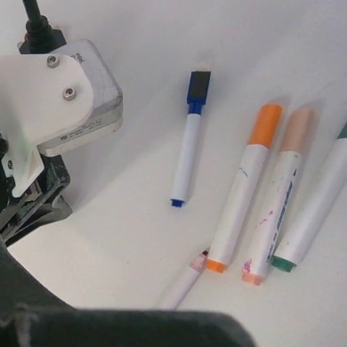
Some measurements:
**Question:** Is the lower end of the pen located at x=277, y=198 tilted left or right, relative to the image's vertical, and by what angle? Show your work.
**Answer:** Ends: lower x=250, y=283; upper x=305, y=108
Result: left by 17 deg

